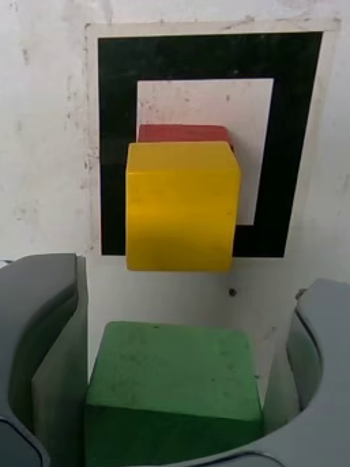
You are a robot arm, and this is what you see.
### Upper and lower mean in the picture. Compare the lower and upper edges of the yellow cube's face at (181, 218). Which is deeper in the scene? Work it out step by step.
Normal (right, down, forward): (0.06, 0.38, -0.92)
Result: The lower edge

